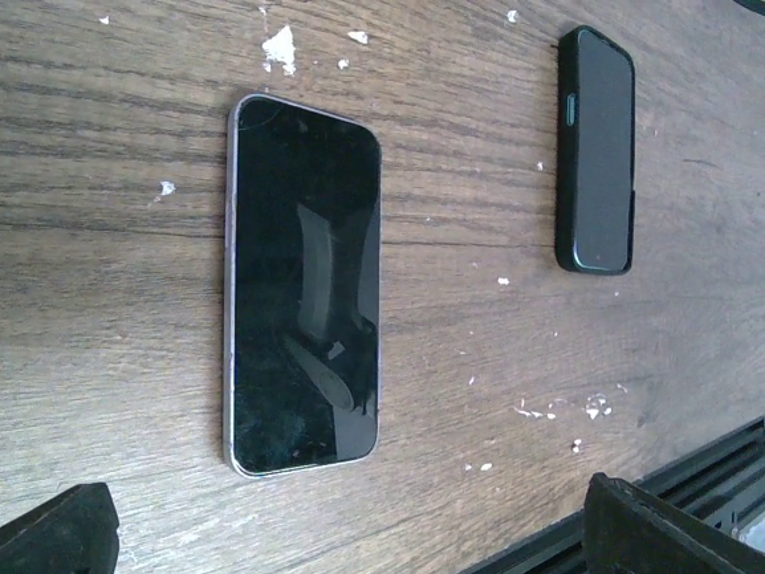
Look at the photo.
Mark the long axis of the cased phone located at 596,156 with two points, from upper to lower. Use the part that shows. 593,22 and 599,276
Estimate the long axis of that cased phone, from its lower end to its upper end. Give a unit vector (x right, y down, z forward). (-0.04, -1.00, 0.01)
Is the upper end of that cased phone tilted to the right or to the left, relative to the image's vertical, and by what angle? to the left by 1 degree
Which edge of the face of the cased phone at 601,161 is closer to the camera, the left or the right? the left edge
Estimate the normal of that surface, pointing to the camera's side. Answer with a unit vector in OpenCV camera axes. (0.65, -0.03, -0.76)
